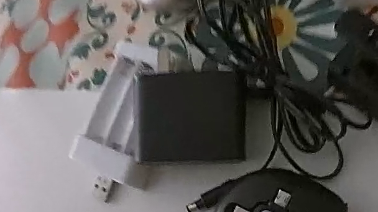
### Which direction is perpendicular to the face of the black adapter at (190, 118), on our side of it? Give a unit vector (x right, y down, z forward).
[-0.21, -0.13, -0.97]

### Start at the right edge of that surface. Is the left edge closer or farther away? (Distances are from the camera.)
farther away

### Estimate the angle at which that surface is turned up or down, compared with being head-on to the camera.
6° up

